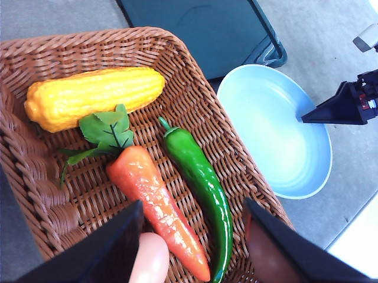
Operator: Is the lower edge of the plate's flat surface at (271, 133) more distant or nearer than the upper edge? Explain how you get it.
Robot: Normal (right, down, forward): x=0.39, y=-0.37, z=-0.85
Result: nearer
